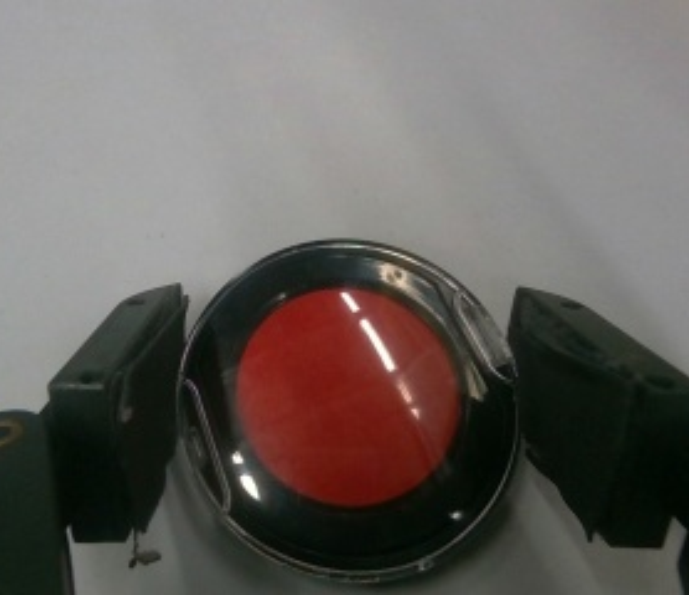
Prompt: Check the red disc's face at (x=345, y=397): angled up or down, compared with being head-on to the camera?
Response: up

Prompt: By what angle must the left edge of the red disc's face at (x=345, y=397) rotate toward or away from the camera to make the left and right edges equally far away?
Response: turn it away from the camera by 5°

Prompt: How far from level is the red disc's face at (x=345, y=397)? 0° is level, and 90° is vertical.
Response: 1°

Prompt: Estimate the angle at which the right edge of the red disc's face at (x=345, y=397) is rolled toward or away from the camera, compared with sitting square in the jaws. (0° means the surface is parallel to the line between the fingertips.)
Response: toward the camera by 1°

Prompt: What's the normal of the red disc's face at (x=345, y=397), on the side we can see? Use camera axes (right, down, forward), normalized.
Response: x=0.08, y=-0.44, z=-0.90

